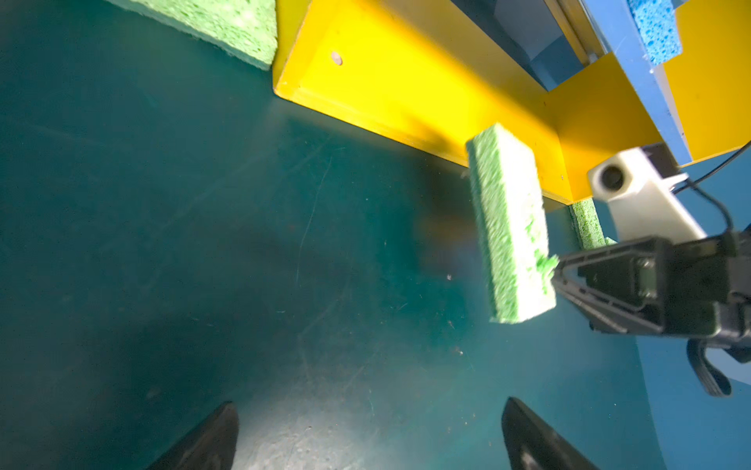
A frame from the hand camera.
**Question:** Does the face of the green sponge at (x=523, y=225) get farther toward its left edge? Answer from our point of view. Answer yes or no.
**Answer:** no

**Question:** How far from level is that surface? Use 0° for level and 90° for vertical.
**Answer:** 3 degrees

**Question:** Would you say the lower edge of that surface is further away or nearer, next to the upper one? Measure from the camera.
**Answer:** nearer

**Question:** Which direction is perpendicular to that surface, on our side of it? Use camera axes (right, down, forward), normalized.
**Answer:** (0.61, -0.18, -0.77)

